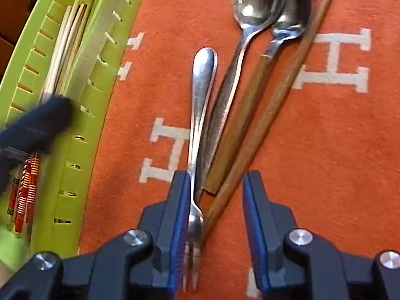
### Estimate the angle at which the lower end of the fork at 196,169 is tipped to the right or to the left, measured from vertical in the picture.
2 degrees left

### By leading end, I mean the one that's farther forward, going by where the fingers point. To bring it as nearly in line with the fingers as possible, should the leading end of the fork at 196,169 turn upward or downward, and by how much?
Turn it 52 degrees down

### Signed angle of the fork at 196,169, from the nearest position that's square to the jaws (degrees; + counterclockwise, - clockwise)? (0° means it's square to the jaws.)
-2

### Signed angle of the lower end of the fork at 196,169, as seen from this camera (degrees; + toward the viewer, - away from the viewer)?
11

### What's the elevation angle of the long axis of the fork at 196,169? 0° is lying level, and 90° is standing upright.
1 degree

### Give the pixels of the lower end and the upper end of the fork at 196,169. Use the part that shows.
192,291 and 202,47

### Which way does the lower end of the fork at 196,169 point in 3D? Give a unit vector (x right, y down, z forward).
x=-0.04, y=0.97, z=-0.23

